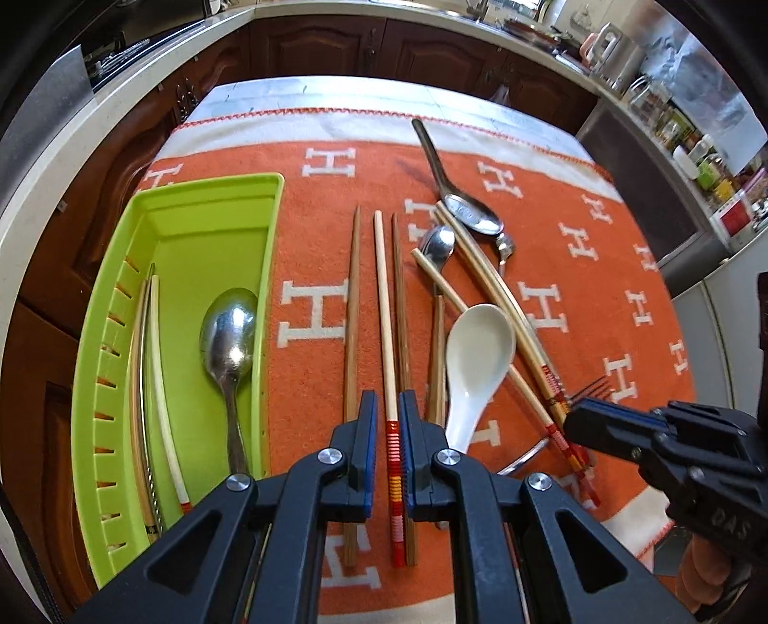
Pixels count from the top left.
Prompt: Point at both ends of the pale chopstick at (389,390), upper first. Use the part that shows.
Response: (378,210) and (399,567)

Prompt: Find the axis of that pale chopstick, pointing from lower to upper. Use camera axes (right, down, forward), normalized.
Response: (-0.06, -0.92, 0.40)

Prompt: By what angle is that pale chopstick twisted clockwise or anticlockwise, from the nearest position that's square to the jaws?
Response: 4 degrees anticlockwise

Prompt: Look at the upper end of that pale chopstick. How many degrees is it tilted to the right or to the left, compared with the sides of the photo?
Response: 3 degrees left

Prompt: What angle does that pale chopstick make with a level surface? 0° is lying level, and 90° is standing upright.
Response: 1 degree

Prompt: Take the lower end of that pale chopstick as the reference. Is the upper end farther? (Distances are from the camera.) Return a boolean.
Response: true

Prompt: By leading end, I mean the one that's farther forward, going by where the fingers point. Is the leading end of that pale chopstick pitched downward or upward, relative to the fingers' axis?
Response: up

